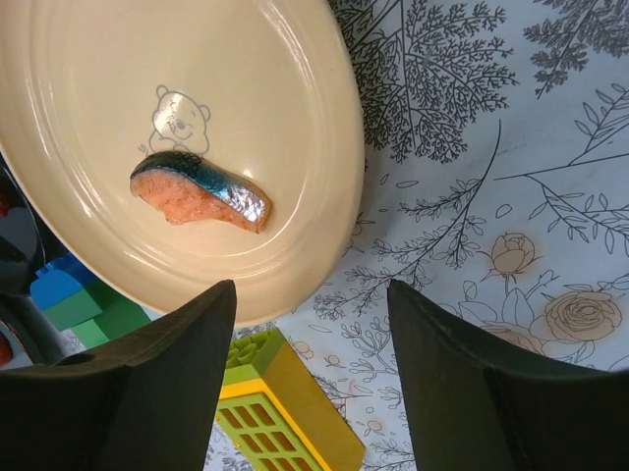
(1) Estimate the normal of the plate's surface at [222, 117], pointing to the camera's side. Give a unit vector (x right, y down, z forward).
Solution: (-0.40, 0.41, -0.82)
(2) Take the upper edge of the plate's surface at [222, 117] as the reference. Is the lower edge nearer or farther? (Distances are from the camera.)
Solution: farther
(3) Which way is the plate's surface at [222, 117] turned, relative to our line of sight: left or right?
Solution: left
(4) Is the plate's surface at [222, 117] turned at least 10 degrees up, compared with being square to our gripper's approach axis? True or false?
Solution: true
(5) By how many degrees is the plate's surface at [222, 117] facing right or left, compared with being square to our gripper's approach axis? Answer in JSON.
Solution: {"direction": "left", "degrees": 25}
